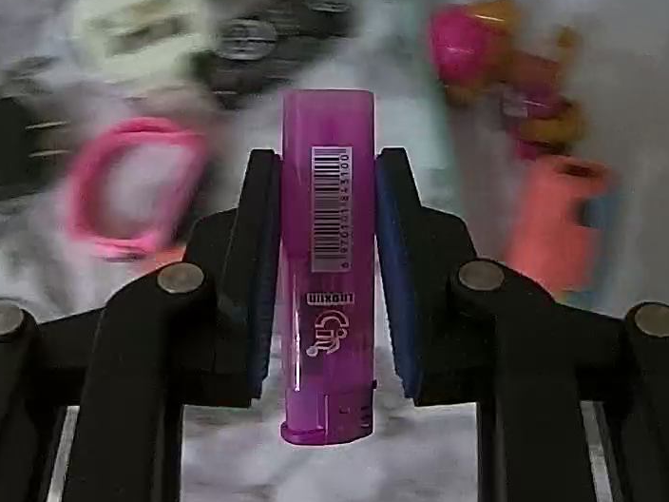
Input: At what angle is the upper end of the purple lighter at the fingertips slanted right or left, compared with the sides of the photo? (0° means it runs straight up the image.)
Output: right by 1°
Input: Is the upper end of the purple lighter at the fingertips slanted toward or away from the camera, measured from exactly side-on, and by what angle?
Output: toward the camera by 3°
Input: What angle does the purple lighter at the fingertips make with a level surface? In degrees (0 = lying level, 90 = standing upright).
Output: 6°
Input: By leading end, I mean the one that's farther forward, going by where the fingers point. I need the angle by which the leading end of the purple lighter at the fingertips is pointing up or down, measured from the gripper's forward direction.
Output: up by 53°
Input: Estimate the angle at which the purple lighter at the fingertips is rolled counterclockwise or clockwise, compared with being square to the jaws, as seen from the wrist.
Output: clockwise by 1°
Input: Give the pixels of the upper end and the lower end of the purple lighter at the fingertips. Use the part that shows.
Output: x=331, y=90 and x=325, y=445
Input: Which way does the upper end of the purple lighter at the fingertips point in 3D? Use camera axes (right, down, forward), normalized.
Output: x=0.01, y=-1.00, z=-0.02
